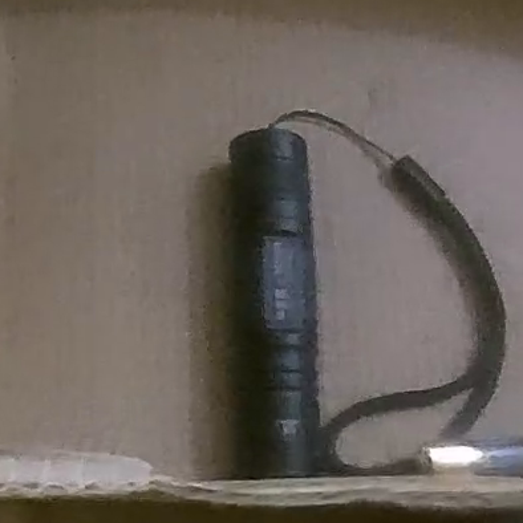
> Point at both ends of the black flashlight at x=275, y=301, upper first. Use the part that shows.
x=266, y=126 and x=279, y=478
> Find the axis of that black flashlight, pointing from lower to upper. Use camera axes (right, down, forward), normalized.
(-0.03, -0.95, 0.30)
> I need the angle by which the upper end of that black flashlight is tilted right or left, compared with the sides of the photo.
left by 2 deg
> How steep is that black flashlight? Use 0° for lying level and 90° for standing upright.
19 deg
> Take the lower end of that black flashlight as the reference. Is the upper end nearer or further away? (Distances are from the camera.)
further away
